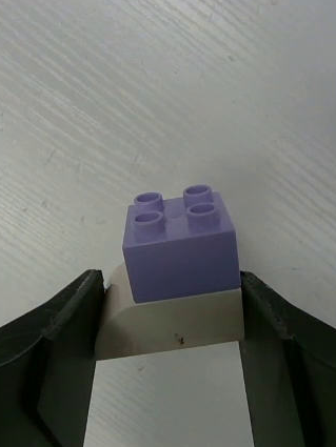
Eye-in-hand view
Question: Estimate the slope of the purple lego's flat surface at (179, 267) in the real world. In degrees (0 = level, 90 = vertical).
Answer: 13 deg

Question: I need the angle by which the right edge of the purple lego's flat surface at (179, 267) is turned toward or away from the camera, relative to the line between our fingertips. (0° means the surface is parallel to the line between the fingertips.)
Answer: 2 deg away

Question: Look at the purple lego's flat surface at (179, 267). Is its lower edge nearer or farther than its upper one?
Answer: Farther

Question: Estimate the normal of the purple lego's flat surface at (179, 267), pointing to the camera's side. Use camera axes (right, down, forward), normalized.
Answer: x=0.02, y=0.38, z=-0.92

